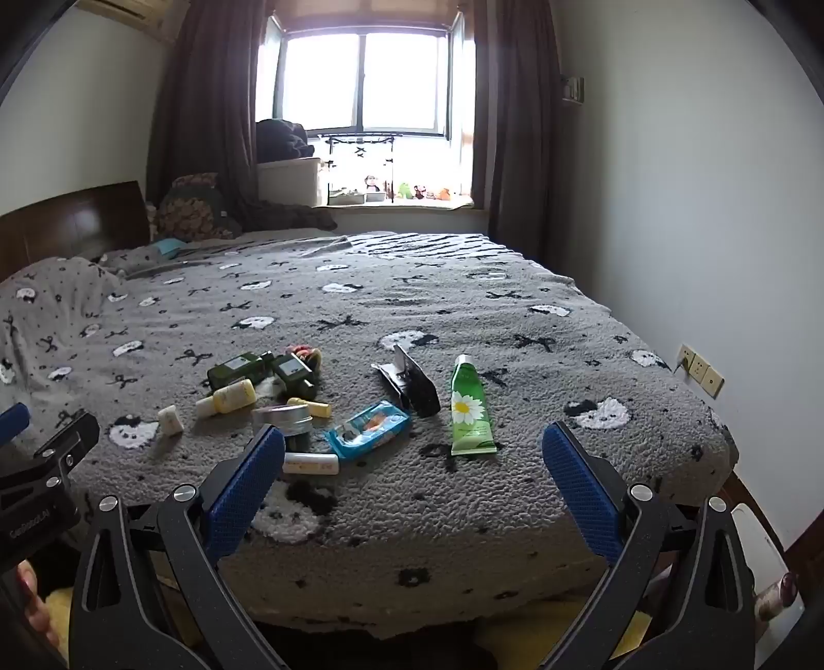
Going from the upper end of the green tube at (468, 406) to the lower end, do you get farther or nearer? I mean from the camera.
Nearer.
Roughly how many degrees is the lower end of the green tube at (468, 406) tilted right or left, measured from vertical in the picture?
7 deg right.
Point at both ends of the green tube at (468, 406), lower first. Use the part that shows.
(474, 457) and (461, 354)
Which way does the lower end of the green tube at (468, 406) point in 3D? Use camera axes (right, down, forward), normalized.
x=-0.05, y=0.50, z=-0.87
